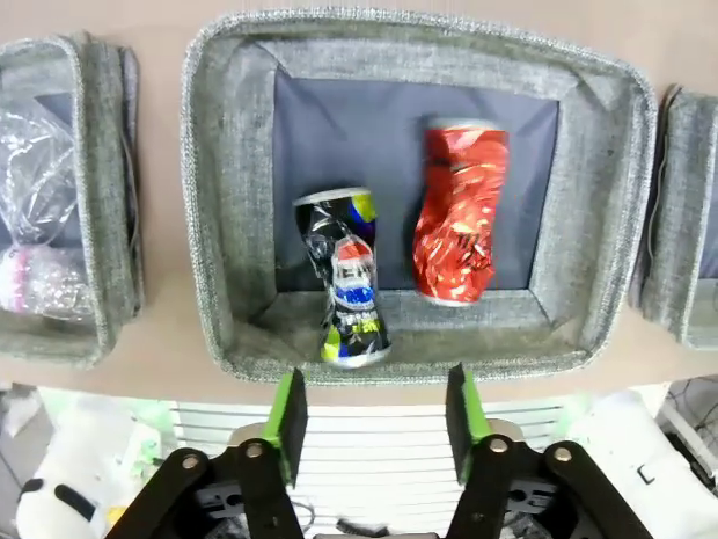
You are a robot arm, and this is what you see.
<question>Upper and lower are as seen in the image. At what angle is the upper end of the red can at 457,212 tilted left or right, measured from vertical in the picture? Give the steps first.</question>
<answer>Ends: upper 469,119; lower 443,305
Result: right by 8 degrees</answer>
